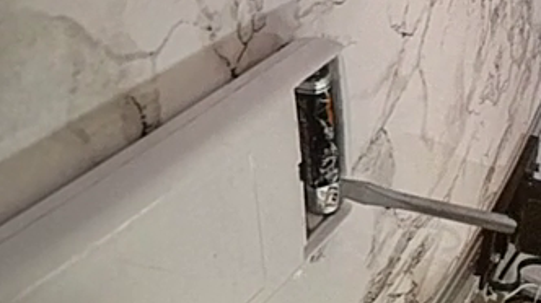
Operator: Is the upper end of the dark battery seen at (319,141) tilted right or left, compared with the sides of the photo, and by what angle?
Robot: 5 degrees left
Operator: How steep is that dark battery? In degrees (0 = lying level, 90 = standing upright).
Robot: 0 degrees
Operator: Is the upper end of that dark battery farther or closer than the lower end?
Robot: closer
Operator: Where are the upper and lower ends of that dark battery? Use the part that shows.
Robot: (310,68) and (324,214)
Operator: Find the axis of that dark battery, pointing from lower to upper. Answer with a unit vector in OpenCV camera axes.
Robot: [-0.12, -0.85, -0.52]
